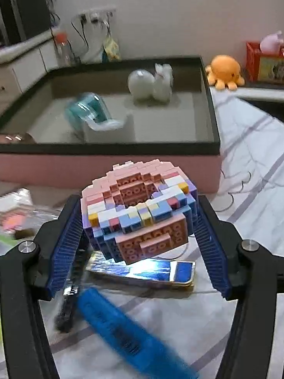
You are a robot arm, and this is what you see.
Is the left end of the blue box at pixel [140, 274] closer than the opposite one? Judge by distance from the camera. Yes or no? no
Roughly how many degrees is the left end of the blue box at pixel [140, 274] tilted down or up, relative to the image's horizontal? 4° up
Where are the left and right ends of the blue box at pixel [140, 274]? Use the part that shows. [87, 268] and [194, 275]
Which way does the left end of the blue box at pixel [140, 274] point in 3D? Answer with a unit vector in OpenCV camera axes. x=-0.97, y=0.01, z=0.23
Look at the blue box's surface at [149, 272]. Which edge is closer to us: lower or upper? the lower edge
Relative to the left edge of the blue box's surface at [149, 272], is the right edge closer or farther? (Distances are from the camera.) closer
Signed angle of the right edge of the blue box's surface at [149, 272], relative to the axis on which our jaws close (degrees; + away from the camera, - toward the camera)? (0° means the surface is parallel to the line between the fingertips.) -10
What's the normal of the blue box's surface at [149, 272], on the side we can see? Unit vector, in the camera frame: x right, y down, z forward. x=-0.16, y=-0.66, z=-0.74
